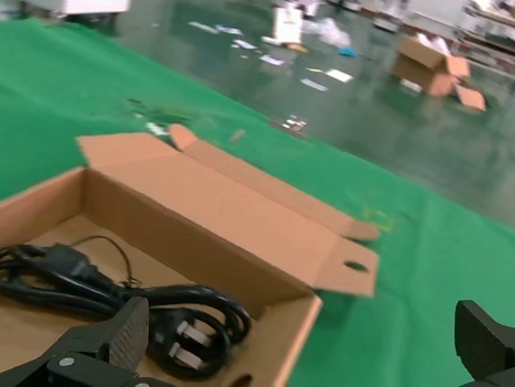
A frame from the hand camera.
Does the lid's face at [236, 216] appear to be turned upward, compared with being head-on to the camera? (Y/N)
Y
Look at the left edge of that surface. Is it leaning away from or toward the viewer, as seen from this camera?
toward the viewer
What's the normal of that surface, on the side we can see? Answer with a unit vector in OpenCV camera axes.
x=0.38, y=-0.88, z=-0.27
